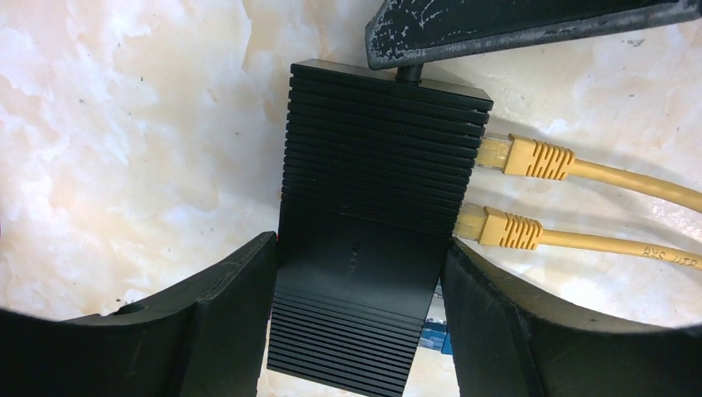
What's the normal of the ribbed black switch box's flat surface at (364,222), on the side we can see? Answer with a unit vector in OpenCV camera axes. (-0.17, 0.42, -0.89)
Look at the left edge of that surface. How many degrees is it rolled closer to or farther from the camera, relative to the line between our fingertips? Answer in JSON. {"direction": "farther", "degrees": 9}
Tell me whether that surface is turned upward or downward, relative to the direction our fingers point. Up.
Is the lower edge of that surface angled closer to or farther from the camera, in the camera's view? Farther.
